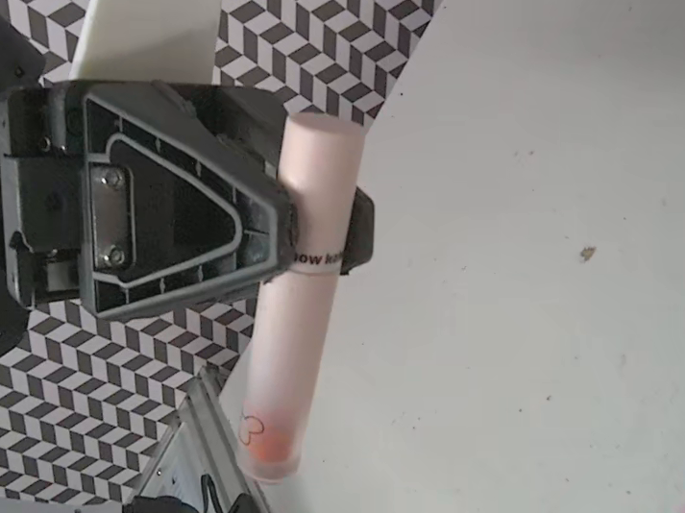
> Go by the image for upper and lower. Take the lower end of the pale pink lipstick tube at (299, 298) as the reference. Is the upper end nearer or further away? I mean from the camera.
nearer
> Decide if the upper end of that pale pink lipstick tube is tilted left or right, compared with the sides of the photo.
right
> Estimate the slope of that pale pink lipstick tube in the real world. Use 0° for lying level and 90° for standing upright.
24 degrees
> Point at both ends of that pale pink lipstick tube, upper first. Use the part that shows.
(341, 118) and (258, 480)
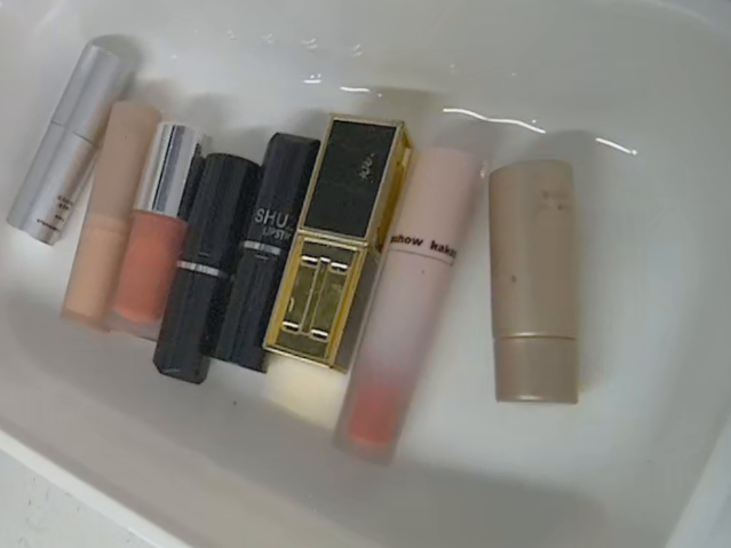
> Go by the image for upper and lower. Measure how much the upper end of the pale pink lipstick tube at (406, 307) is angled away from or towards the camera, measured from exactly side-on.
3 degrees away from the camera
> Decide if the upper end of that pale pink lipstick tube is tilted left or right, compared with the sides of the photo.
right
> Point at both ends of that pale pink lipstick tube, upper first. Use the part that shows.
(454, 150) and (360, 457)
